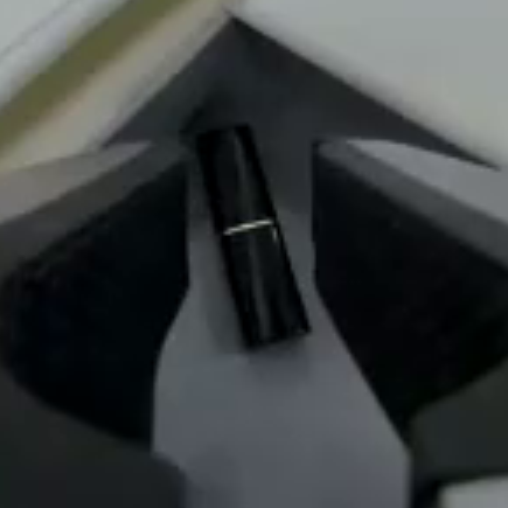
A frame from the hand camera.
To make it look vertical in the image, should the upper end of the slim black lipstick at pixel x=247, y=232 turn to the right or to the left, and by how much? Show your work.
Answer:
Ends: upper x=221, y=124; lower x=277, y=345
Result: Turn it right by 14°.
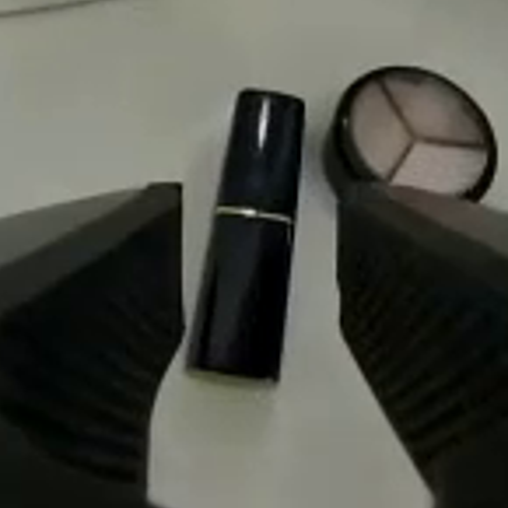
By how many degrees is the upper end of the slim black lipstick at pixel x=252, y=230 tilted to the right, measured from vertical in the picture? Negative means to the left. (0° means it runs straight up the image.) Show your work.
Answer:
Ends: upper x=270, y=92; lower x=231, y=377
Result: 8
